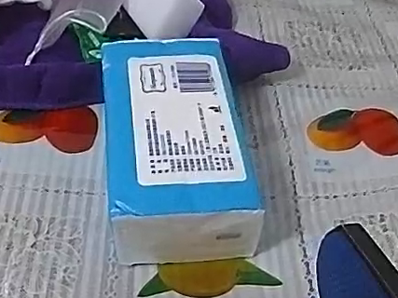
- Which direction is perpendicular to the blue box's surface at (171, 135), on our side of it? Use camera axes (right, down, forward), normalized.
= x=0.08, y=-0.65, z=-0.75
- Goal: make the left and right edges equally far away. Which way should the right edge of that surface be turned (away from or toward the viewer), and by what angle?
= Turn it toward the viewer by 4°.
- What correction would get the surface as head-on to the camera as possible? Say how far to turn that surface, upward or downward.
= Turn it down by 42°.
